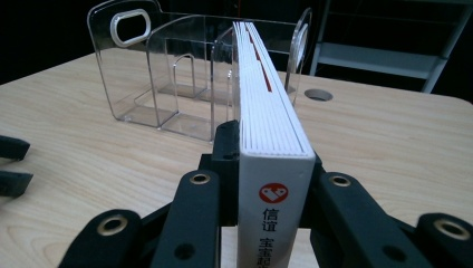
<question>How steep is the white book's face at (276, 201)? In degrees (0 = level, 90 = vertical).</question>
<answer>83°</answer>
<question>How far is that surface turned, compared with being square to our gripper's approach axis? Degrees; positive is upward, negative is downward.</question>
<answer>-11</answer>
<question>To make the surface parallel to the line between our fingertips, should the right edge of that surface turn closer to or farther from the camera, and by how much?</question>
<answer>0°</answer>
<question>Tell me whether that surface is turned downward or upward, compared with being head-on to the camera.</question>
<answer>down</answer>
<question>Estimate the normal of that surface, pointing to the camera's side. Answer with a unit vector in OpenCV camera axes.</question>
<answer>[0.00, 0.48, -0.88]</answer>
